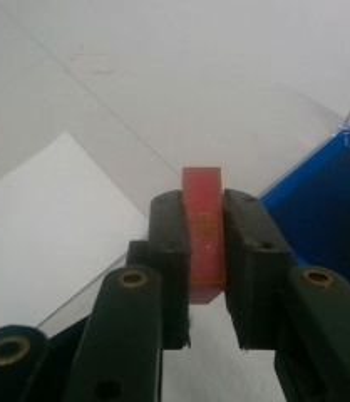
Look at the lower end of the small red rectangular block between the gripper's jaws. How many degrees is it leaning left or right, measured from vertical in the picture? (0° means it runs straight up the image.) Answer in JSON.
{"direction": "right", "degrees": 4}
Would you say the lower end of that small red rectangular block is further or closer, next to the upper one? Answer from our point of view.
closer
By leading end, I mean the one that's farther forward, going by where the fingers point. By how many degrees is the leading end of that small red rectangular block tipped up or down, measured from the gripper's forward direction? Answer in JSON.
{"direction": "up", "degrees": 45}
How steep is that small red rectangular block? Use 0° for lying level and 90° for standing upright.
3°
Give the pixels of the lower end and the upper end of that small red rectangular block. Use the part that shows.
x=210, y=303 and x=202, y=167
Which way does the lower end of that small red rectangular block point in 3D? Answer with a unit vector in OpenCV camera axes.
x=0.02, y=0.89, z=-0.45
